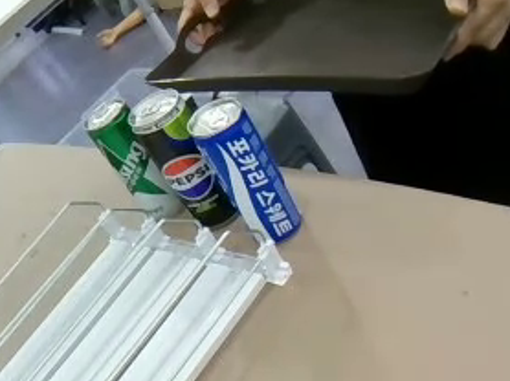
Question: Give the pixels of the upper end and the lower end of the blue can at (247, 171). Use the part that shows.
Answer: (204, 105) and (288, 238)

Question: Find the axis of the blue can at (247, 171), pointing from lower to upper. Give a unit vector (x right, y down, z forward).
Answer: (-0.46, -0.76, -0.46)

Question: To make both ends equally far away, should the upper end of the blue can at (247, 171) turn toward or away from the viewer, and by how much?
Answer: Turn it 26 deg away from the viewer.

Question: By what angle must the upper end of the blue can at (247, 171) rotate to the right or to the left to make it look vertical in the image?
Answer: Turn it 32 deg to the right.

